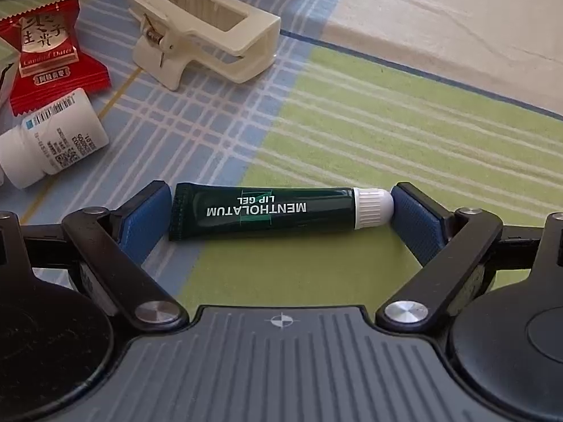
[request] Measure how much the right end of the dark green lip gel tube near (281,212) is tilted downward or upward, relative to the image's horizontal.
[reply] Up by 1°
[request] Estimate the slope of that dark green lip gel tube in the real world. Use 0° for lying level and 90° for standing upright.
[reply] 0°
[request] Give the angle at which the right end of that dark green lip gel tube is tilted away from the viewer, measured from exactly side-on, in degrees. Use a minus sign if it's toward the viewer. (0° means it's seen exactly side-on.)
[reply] 0
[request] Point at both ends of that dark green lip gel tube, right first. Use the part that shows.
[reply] (393,205) and (168,211)
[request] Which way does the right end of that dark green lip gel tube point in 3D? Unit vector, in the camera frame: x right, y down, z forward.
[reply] (1.00, -0.02, 0.01)
